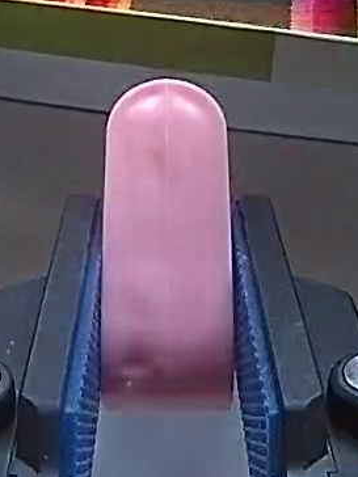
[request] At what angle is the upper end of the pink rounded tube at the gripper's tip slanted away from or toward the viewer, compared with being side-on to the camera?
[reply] Away from the viewer by 11 deg
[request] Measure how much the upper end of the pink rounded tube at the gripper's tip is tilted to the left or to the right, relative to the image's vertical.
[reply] To the right by 2 deg
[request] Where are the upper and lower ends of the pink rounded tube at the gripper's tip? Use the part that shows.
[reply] column 175, row 80 and column 163, row 403
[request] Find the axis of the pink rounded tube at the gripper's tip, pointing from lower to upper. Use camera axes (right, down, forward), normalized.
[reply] x=0.03, y=-0.98, z=0.19
